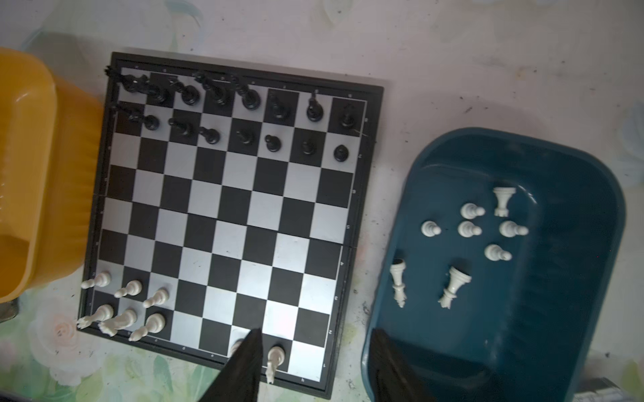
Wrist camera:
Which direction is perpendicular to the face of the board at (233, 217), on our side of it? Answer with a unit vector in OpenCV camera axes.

x=-0.08, y=-0.03, z=-1.00

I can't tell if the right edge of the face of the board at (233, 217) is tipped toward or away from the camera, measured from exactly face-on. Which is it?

toward

